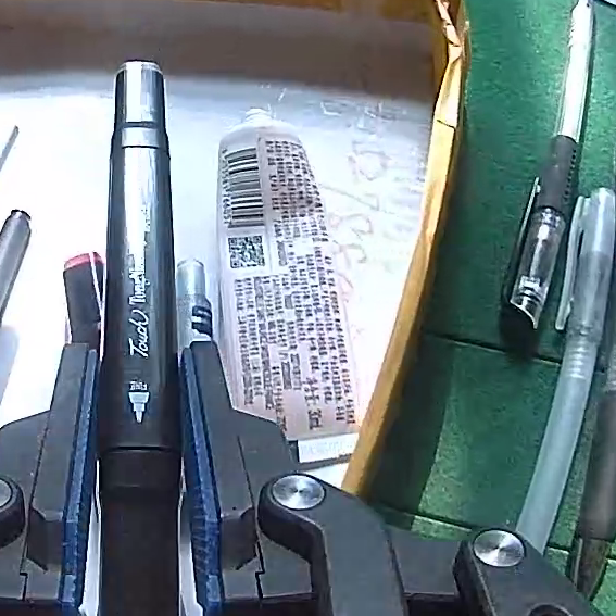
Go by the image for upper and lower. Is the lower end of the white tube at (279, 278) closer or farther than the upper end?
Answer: closer
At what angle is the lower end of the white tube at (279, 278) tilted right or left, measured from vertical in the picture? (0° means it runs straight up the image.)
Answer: right by 8°
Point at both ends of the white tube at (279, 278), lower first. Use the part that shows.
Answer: (299, 445) and (253, 111)
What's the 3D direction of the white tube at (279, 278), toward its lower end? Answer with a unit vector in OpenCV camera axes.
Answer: [0.15, 0.94, -0.32]
